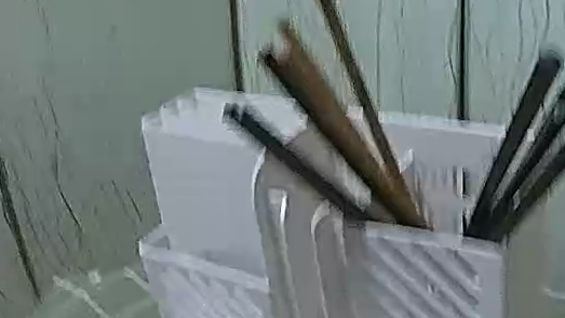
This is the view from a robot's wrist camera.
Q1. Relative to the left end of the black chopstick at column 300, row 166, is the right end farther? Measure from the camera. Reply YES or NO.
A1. YES

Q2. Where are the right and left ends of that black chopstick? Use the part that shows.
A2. column 373, row 227 and column 228, row 104

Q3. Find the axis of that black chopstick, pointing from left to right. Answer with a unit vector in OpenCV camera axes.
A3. x=0.69, y=0.57, z=0.45

